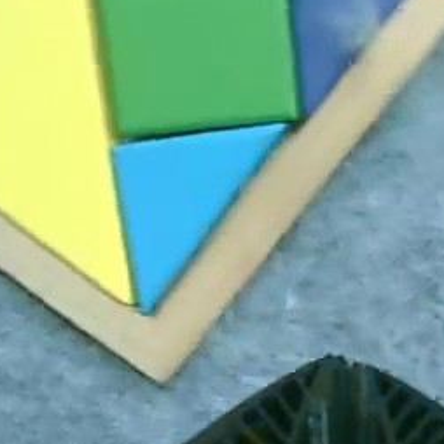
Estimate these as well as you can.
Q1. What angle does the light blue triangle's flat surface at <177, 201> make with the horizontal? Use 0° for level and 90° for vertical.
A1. 4 degrees

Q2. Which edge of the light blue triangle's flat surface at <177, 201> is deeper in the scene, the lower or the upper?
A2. lower

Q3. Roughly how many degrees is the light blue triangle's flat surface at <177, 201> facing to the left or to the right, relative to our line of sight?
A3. 13 degrees left

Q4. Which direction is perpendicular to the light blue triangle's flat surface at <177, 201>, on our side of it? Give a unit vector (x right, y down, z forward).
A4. [-0.18, 0.20, -0.96]

